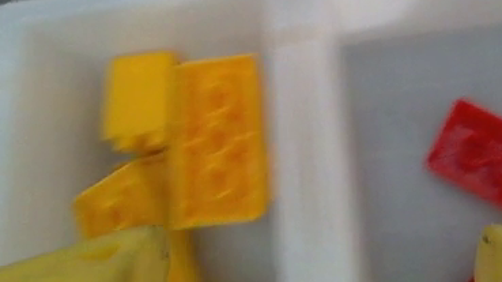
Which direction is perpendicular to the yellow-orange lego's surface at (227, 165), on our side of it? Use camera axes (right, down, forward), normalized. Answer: (-0.32, -0.20, -0.93)
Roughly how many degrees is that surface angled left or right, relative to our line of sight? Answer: Left by 21°.
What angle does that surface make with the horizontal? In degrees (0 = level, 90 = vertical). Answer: 2°.
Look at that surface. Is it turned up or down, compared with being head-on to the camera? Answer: Up.
